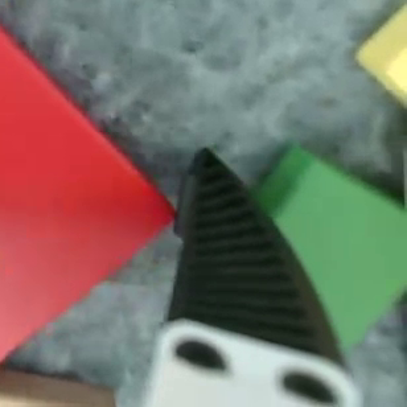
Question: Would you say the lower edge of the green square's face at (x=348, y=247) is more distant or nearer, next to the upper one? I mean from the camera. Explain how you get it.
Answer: Normal (right, down, forward): (0.37, 0.52, -0.77)
Result: More distant.

